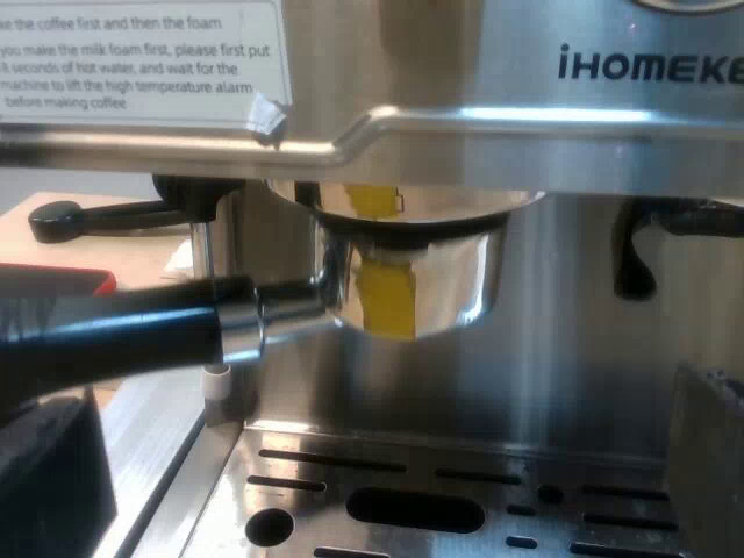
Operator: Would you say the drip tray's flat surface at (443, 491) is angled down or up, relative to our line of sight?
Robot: up
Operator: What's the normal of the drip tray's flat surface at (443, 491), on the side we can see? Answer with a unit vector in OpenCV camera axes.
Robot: (-0.03, -0.88, -0.47)
